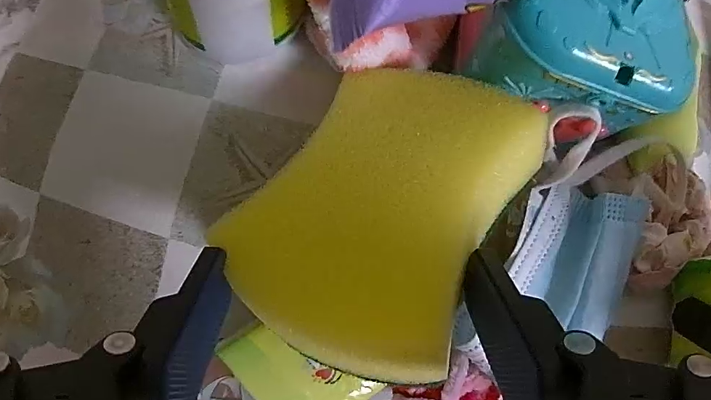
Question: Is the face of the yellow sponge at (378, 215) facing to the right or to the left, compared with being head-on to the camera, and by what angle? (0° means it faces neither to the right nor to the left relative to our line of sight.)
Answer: 2° left

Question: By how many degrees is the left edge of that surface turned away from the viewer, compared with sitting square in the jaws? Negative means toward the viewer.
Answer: 6

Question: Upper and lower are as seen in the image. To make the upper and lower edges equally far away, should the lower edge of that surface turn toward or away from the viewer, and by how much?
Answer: turn it 29° away from the viewer

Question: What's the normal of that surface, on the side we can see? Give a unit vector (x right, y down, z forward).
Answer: [-0.08, -0.52, -0.85]

